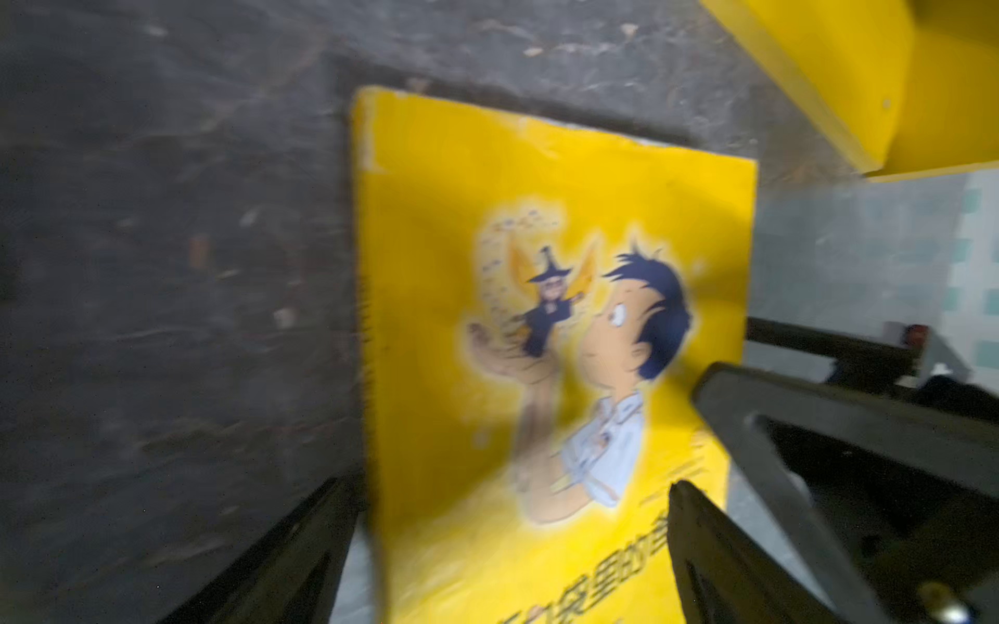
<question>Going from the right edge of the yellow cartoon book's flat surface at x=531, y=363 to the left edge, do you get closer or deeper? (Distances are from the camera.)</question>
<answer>closer</answer>
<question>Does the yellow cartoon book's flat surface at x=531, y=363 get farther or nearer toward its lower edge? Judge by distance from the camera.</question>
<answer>farther</answer>
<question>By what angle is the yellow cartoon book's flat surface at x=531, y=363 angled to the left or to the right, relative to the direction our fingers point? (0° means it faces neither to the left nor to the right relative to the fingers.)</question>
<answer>27° right</answer>
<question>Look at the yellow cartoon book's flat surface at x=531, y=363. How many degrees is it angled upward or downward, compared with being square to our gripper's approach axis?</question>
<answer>20° up</answer>
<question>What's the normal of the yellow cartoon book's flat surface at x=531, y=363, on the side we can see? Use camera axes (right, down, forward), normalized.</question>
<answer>x=0.43, y=0.13, z=-0.89</answer>
